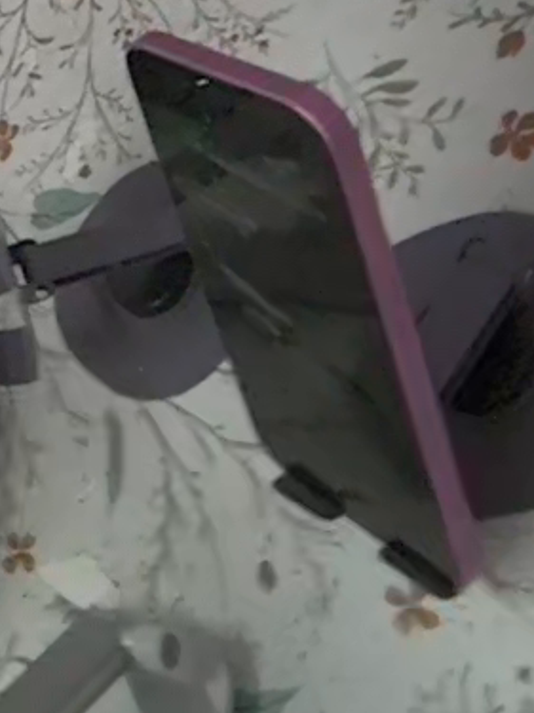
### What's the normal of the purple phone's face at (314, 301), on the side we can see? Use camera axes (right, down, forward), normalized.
[-0.69, 0.60, -0.41]

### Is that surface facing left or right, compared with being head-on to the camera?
left

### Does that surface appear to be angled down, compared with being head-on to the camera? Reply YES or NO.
YES

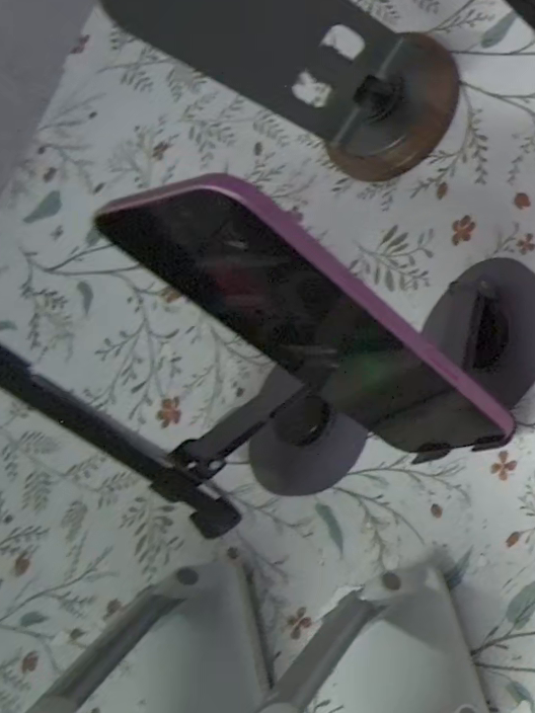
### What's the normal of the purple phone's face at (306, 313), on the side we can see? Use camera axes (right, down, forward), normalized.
[-0.48, 0.75, -0.46]

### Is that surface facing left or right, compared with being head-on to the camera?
left

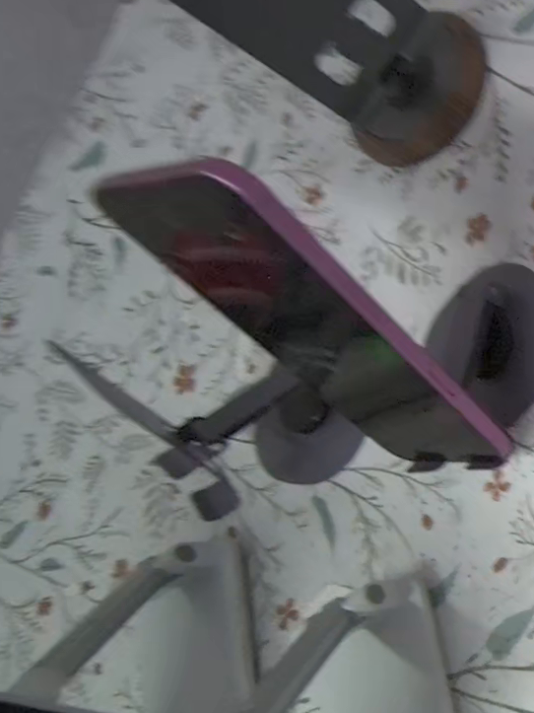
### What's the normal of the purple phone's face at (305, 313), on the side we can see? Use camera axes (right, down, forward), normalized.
[-0.54, 0.75, -0.39]

